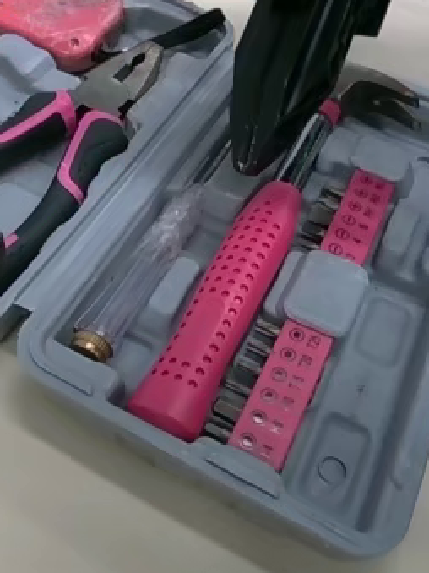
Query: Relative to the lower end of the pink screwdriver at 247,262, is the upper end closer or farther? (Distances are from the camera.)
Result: farther
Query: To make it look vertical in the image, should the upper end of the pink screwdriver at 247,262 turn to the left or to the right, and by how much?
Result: turn it left by 28 degrees
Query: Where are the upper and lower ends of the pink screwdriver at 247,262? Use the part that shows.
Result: 332,99 and 159,429
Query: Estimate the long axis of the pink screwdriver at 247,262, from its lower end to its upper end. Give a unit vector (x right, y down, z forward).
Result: x=0.41, y=-0.73, z=0.54
